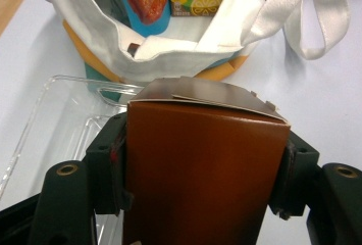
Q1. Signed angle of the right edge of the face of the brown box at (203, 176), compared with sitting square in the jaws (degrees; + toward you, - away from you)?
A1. 4

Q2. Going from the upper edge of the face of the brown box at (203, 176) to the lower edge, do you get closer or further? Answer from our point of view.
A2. Further

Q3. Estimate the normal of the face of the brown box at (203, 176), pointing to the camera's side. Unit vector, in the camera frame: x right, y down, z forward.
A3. x=-0.02, y=0.27, z=-0.96

